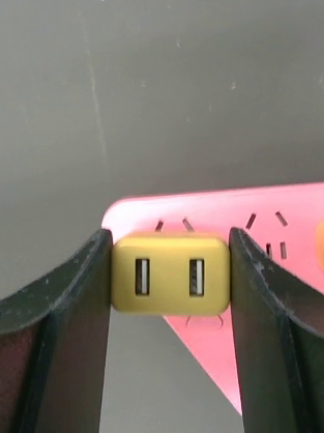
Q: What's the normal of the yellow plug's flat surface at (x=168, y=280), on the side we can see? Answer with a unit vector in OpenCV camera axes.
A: [-0.07, 0.08, -0.99]
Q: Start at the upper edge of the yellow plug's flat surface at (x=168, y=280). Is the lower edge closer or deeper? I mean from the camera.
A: deeper
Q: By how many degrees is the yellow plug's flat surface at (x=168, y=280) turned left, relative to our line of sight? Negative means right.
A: 3
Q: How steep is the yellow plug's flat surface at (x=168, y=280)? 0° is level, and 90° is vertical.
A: 8 degrees
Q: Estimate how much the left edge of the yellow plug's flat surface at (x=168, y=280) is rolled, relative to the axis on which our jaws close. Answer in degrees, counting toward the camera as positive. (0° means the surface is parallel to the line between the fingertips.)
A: -2
